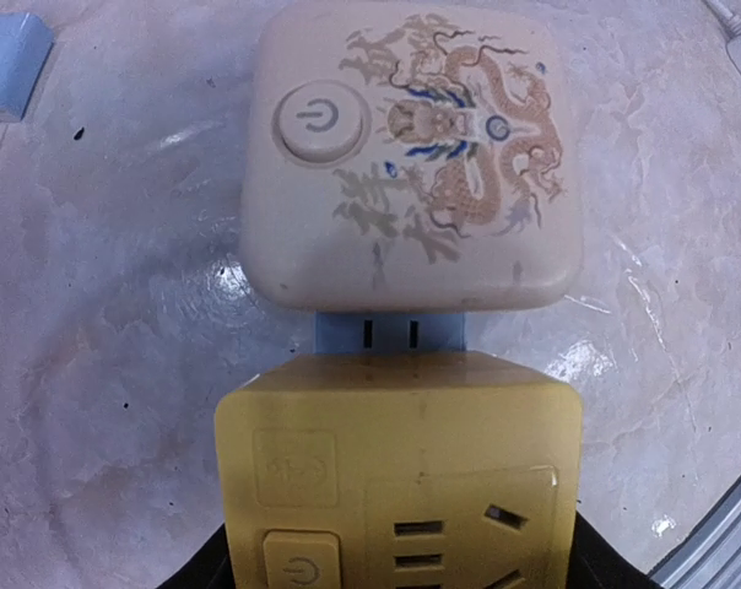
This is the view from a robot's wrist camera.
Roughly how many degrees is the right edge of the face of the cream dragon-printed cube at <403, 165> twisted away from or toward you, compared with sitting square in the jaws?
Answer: 5° away from me
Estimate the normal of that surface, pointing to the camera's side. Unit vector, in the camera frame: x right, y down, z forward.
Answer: [0.03, -0.03, -1.00]
